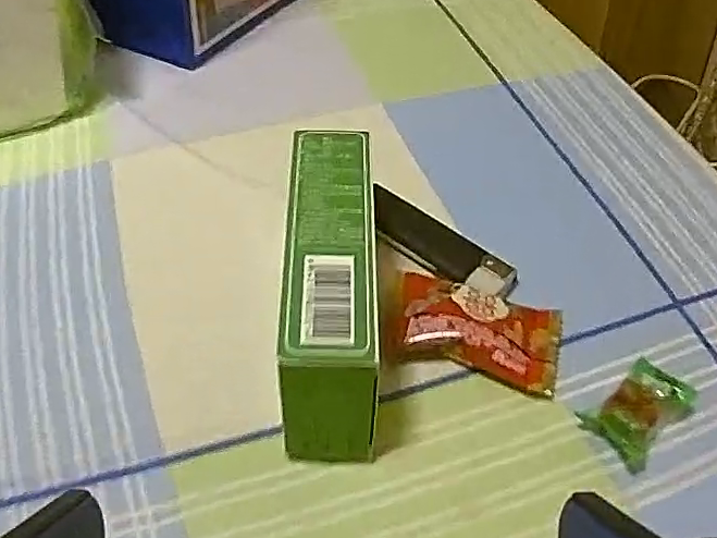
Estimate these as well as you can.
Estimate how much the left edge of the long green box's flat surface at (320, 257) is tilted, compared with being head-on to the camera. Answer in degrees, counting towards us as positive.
1
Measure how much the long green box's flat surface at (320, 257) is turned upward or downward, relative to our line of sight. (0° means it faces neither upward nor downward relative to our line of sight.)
Upward by 44°.
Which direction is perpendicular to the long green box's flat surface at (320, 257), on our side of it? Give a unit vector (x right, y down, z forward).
[0.05, -0.69, -0.73]
